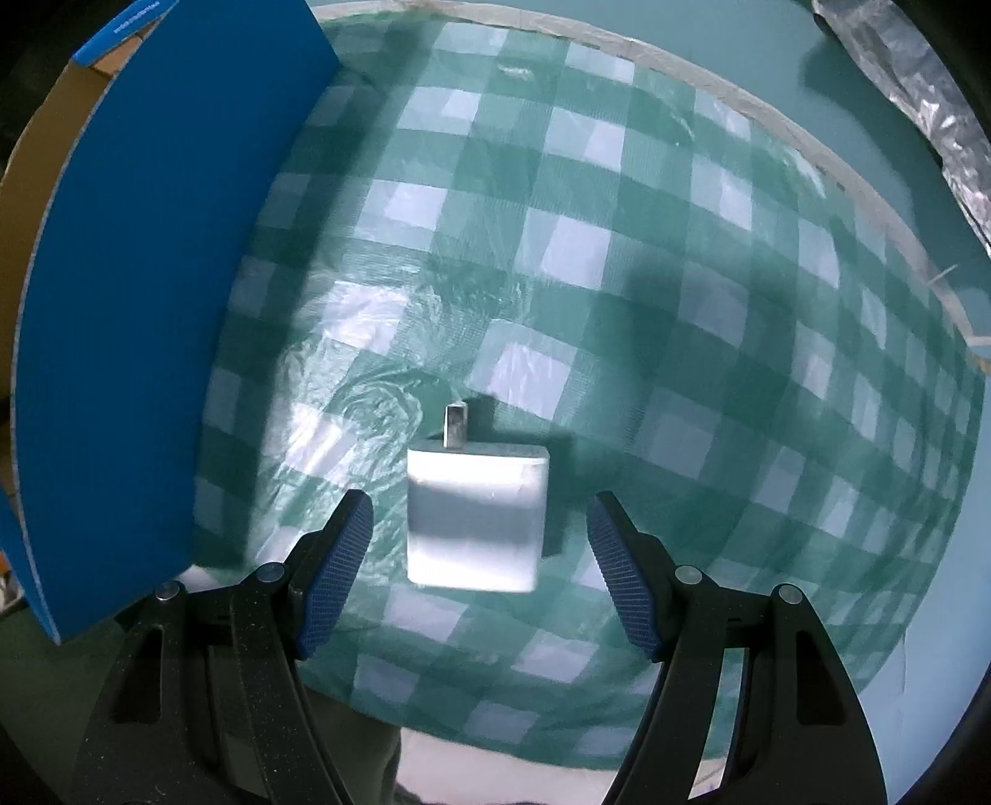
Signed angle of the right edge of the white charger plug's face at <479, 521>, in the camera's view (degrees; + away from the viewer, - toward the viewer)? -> -5
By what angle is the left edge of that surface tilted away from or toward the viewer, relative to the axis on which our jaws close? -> 4° away from the viewer
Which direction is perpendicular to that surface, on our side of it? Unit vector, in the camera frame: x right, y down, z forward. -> [-0.03, 0.05, -1.00]
